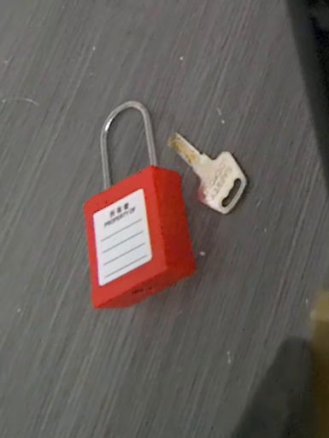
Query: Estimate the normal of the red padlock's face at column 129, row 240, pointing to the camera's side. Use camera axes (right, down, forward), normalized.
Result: x=-0.65, y=-0.14, z=-0.75
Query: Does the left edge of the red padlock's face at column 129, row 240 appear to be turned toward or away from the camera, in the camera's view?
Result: away from the camera
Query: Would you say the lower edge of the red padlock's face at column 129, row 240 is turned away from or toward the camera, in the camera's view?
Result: toward the camera
